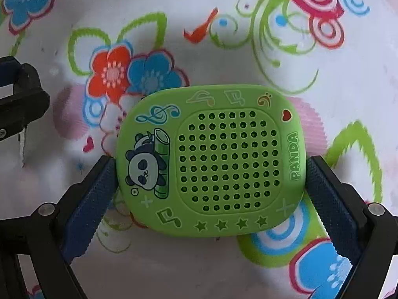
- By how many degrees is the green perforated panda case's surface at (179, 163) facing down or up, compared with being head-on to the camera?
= Down by 4 degrees.
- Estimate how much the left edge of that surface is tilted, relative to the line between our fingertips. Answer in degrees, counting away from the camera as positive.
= 0
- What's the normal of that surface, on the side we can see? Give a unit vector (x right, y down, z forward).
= (-0.05, 0.01, -1.00)
